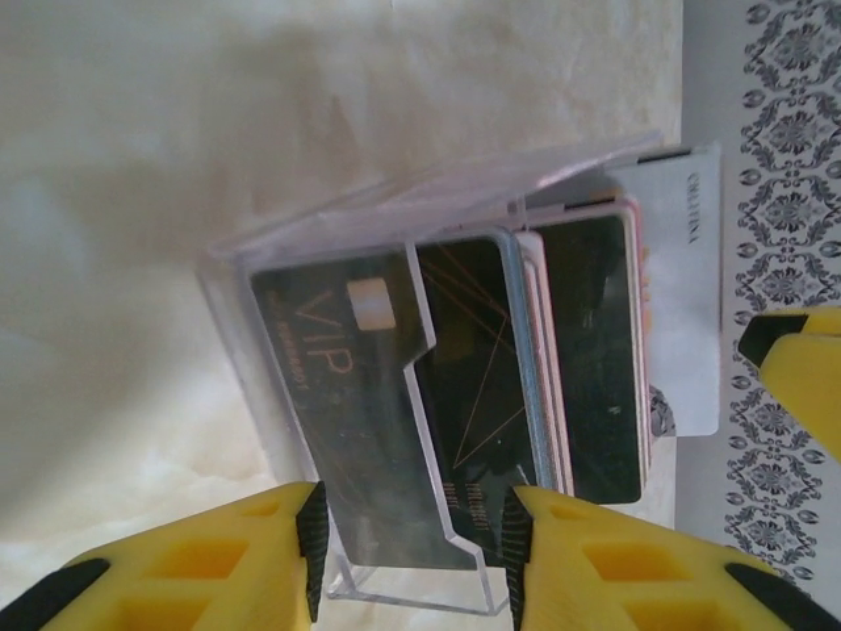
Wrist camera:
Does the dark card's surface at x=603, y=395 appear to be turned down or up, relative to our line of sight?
down

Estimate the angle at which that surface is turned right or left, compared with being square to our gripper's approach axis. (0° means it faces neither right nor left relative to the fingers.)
left by 1°

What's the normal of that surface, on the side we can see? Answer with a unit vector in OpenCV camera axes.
[0.00, 0.35, -0.94]

